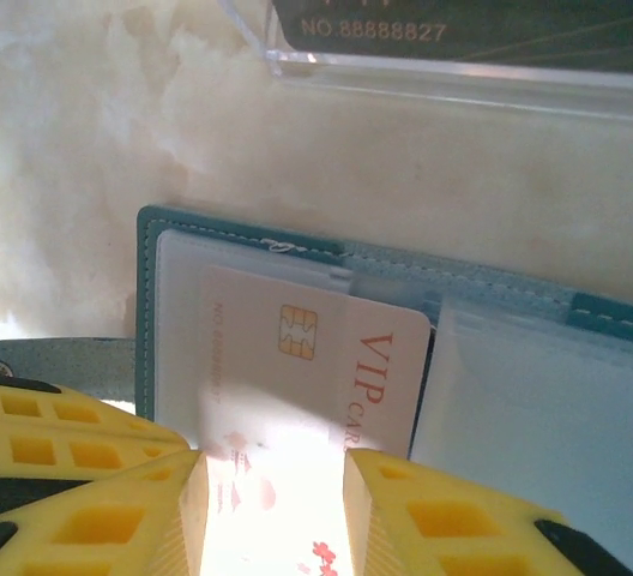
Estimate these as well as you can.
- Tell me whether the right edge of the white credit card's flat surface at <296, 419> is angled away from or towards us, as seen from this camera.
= Towards
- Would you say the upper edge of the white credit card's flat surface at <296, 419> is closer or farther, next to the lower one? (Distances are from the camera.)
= Closer
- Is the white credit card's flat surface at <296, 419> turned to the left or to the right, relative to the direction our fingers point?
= Left
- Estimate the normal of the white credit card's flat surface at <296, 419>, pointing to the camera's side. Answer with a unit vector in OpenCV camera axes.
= (-0.44, 0.21, -0.87)
